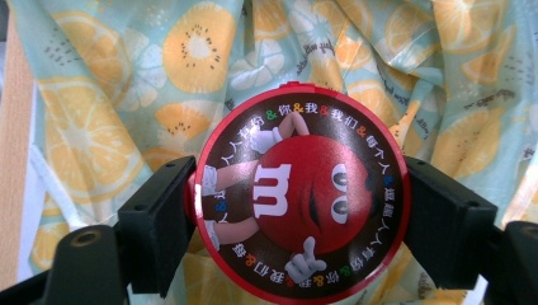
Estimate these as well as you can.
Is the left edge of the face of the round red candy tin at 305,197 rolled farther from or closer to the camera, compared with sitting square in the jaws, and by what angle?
1° closer
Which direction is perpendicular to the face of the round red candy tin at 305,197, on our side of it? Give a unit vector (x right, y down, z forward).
(0.03, -0.01, -1.00)
